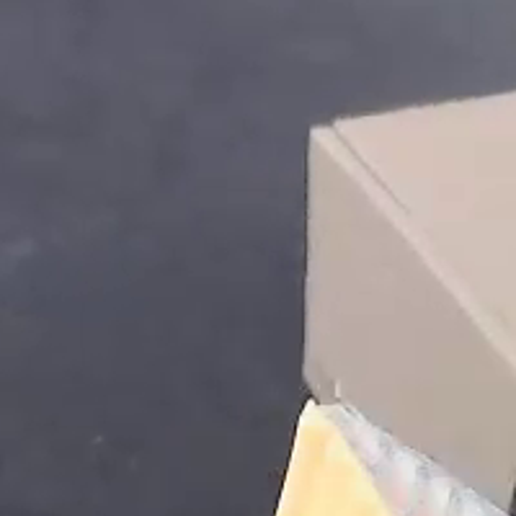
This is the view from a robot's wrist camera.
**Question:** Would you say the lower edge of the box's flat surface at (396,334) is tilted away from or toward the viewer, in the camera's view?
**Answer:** Away

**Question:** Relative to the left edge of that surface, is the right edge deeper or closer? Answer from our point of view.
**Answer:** Closer

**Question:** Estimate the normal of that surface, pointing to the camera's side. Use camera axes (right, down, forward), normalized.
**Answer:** x=-0.93, y=0.18, z=-0.33

